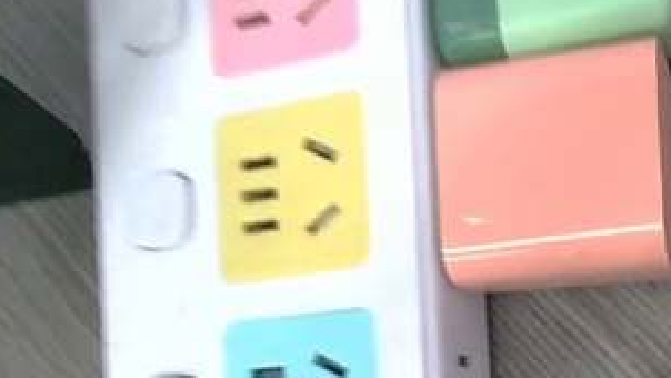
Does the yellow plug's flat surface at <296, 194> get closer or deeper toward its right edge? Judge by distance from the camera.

Closer

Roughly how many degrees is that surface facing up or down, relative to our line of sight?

15 degrees up

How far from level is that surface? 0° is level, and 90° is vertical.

1 degree

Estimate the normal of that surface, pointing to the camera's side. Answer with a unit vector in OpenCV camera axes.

(-0.51, -0.22, -0.83)

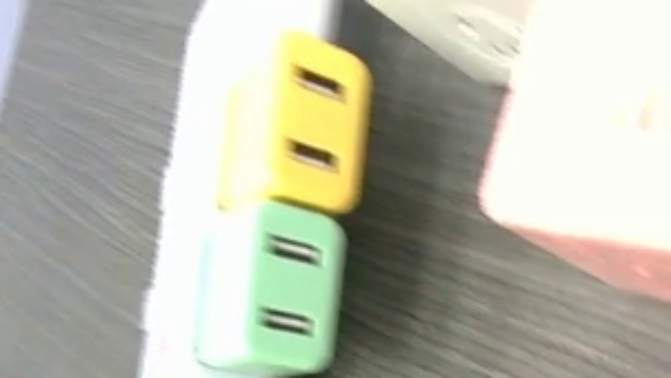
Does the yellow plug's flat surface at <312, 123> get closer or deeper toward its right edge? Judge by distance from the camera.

Deeper

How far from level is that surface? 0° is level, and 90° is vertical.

72 degrees

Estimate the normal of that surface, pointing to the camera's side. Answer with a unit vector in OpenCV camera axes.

(0.38, -0.24, -0.89)

